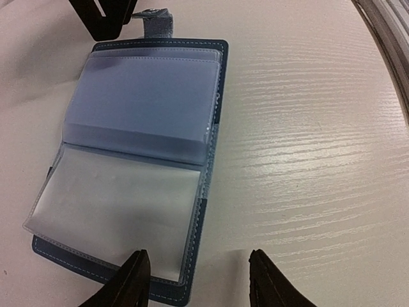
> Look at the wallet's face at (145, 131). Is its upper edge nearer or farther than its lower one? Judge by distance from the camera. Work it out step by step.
Normal (right, down, forward): [-0.08, -0.17, -0.98]
Result: farther
